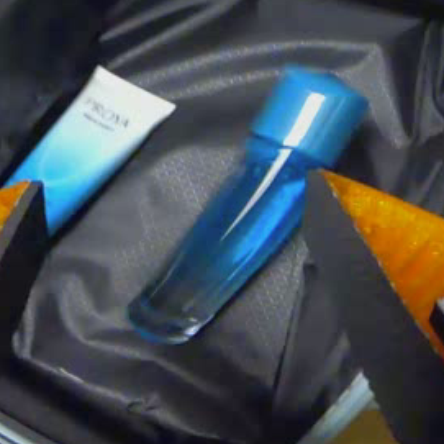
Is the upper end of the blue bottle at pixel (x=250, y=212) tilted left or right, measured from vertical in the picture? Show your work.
Ends: upper (x=336, y=77); lower (x=150, y=338)
Result: right
